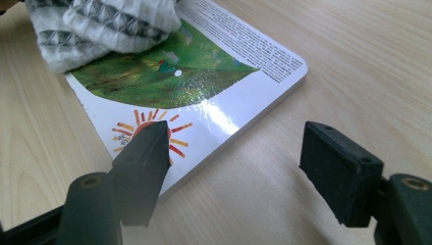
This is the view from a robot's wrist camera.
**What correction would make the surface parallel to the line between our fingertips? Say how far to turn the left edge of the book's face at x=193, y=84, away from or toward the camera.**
Turn it toward the camera by 8 deg.

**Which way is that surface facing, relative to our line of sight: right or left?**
Left.

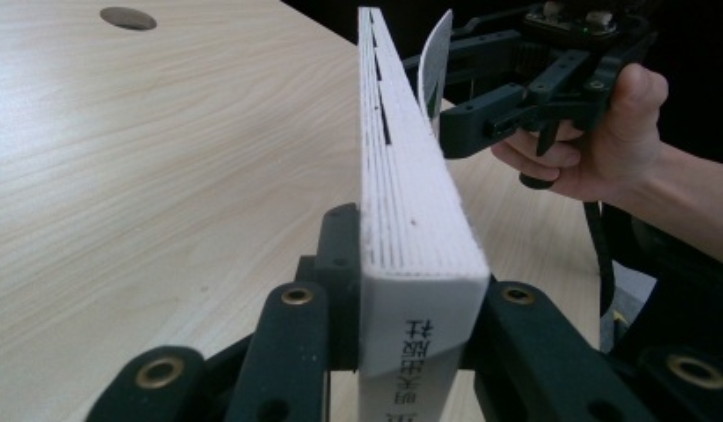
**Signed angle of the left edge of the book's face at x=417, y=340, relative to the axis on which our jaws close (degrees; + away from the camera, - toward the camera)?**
0

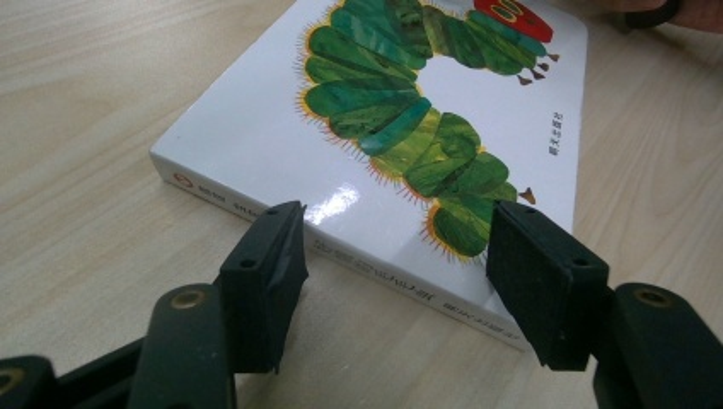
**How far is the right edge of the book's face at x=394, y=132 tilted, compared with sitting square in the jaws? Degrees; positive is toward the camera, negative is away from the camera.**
-13

